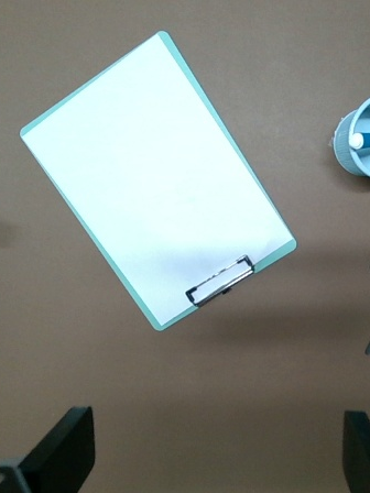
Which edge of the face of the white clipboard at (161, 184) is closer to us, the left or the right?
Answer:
the right edge
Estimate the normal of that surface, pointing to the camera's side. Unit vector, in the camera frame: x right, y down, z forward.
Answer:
[-0.17, 0.14, -0.98]
